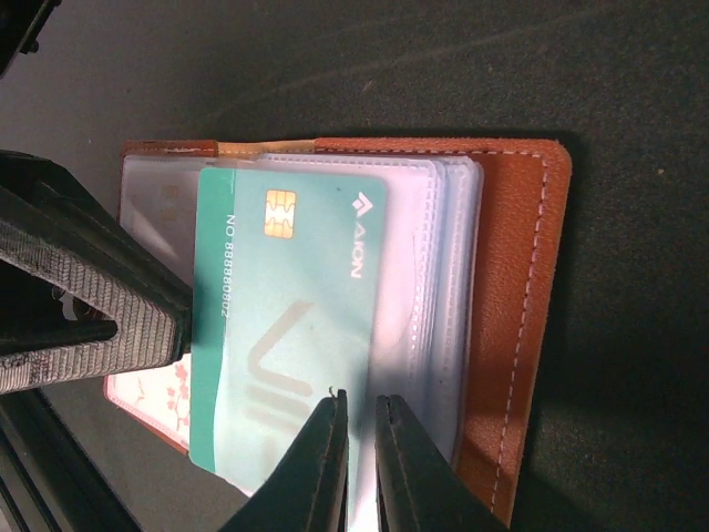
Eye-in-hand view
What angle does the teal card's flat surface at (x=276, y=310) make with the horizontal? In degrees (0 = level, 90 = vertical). 5 degrees
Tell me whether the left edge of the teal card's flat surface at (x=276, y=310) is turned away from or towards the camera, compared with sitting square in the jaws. away from the camera
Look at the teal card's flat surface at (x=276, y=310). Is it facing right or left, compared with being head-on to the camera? left
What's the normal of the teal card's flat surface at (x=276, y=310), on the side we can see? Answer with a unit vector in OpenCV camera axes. (-0.49, 0.05, -0.87)
